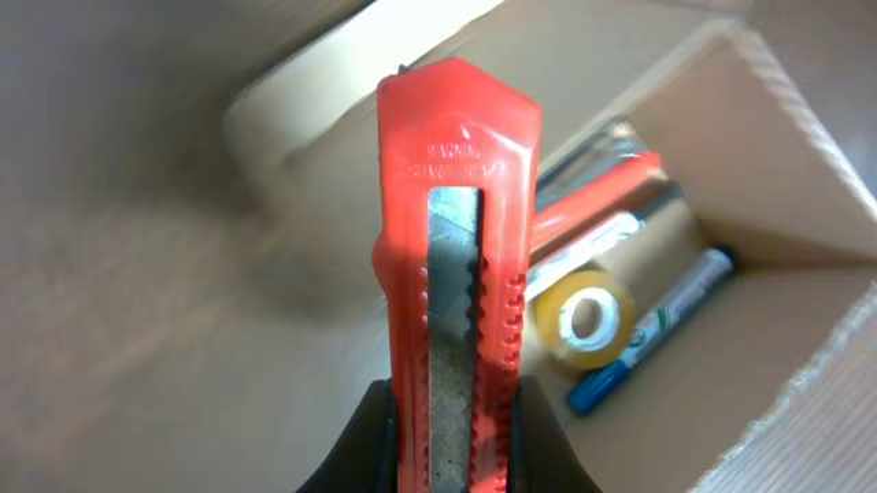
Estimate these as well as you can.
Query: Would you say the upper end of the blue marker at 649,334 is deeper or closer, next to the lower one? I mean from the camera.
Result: Deeper.
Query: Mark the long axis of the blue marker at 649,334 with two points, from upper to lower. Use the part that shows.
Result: 726,253 and 576,410
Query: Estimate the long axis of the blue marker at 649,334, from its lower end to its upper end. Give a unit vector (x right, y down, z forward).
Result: [0.74, -0.65, 0.17]
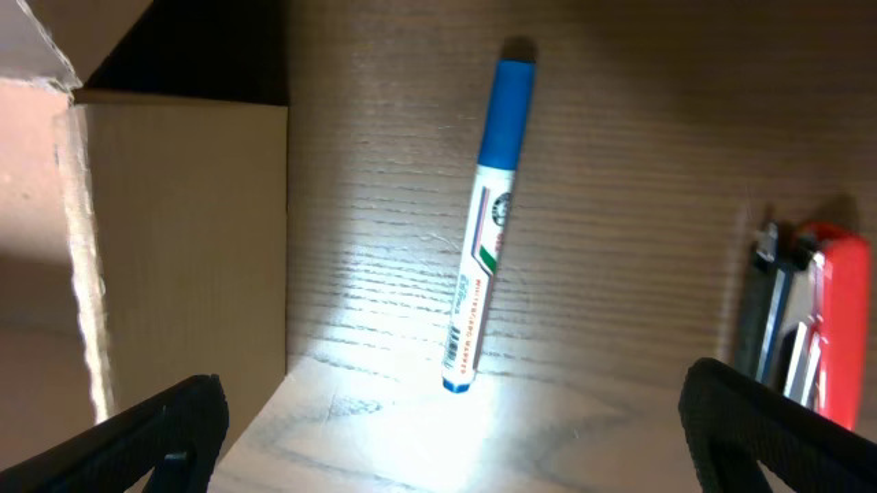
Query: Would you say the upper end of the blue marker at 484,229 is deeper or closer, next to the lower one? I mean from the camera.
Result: Closer.
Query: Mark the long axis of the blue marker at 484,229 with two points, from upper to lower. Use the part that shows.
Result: 515,60 and 454,392
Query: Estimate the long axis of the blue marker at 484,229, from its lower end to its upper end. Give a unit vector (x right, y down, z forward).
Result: [0.14, -0.93, -0.35]
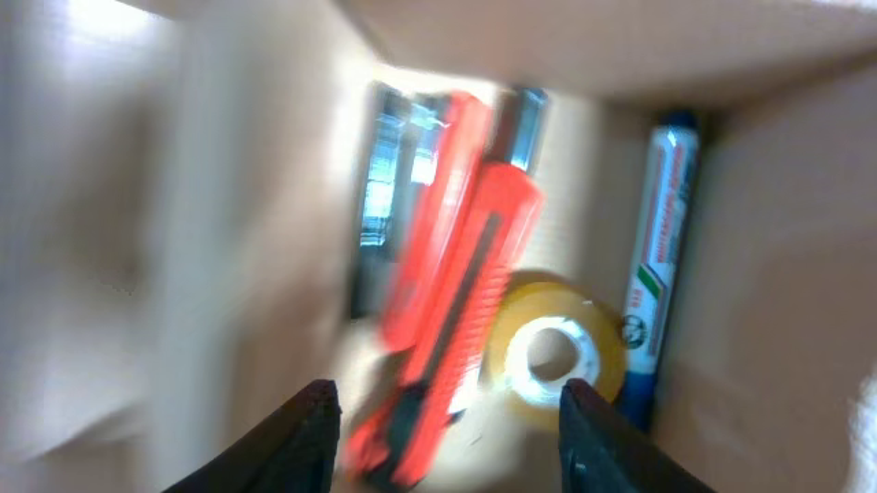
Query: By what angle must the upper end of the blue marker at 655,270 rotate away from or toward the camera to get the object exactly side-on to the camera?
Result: Turn it away from the camera by 4°.
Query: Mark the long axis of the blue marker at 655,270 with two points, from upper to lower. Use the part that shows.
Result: 678,112 and 631,427
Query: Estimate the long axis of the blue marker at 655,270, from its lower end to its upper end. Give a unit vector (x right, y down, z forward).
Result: [0.11, -0.99, -0.07]
